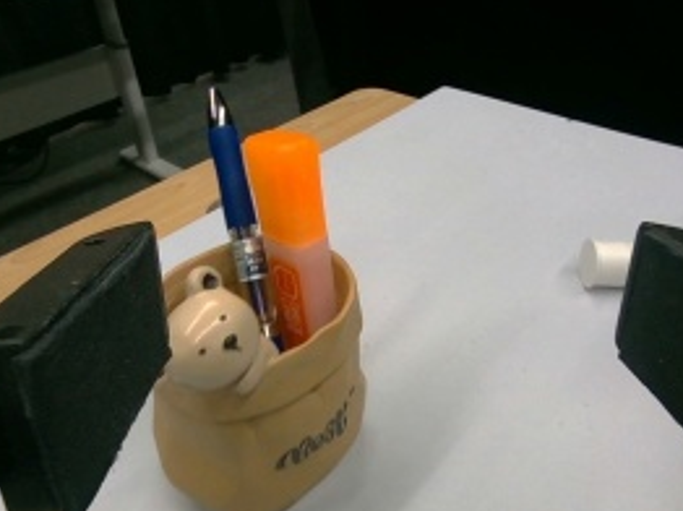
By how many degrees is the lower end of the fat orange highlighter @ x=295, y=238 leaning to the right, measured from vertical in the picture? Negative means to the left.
10
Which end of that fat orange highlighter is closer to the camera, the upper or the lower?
upper
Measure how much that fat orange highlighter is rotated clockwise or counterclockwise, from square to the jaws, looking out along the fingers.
CCW by 7 degrees
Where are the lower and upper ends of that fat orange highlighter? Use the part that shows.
x=315, y=343 and x=275, y=129
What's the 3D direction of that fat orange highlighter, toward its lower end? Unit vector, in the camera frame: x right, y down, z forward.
[0.14, 0.91, 0.39]
